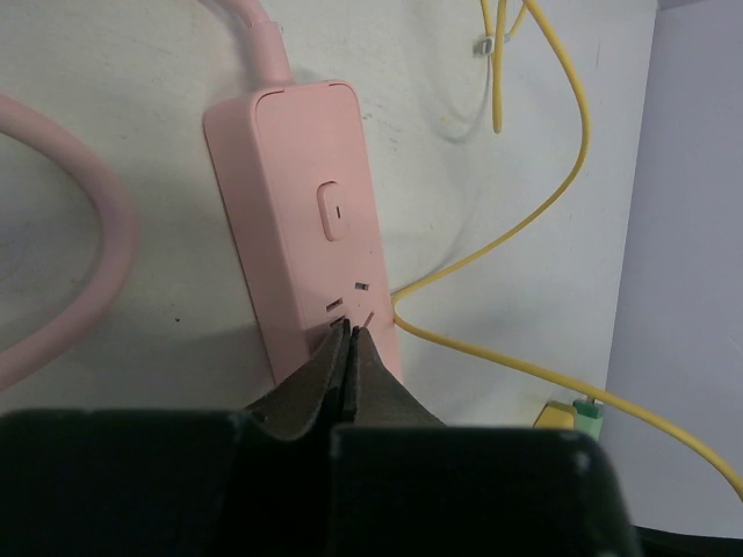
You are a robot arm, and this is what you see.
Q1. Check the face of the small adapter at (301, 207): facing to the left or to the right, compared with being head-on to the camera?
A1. Right.

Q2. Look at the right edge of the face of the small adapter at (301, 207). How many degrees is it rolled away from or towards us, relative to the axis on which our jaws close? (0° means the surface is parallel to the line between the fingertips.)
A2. 50° away.

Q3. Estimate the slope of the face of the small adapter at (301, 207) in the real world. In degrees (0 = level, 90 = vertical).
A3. 1°.

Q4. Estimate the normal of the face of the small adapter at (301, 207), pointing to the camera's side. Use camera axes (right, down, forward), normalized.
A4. (0.76, 0.14, -0.64)

